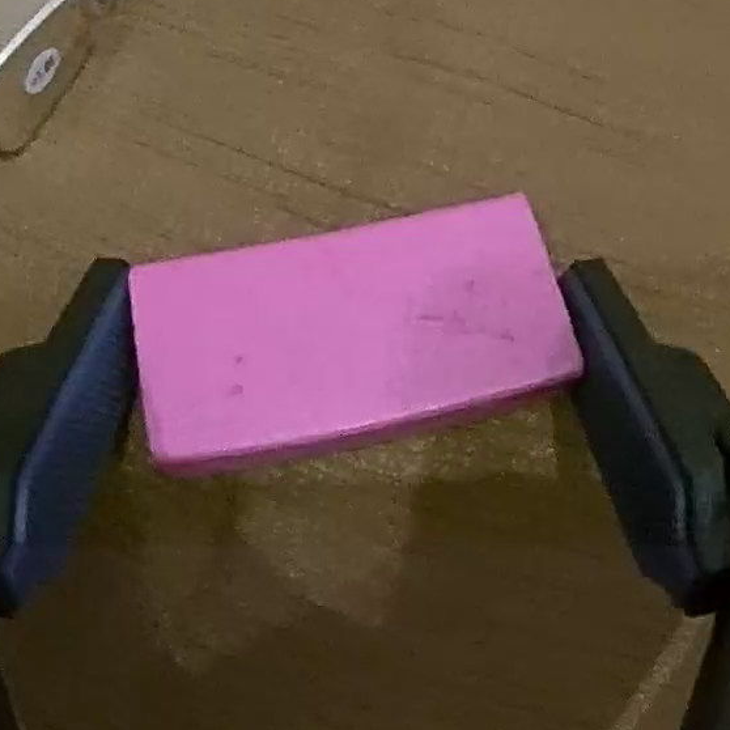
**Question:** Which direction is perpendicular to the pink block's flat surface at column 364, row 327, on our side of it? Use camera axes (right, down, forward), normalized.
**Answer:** (0.04, -0.28, -0.96)

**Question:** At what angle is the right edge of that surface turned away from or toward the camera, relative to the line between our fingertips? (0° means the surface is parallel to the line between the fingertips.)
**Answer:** 1 degree away

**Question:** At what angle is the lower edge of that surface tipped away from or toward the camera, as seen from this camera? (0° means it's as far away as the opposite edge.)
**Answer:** 19 degrees toward

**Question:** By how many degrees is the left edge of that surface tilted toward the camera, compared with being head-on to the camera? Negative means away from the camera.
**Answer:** 2

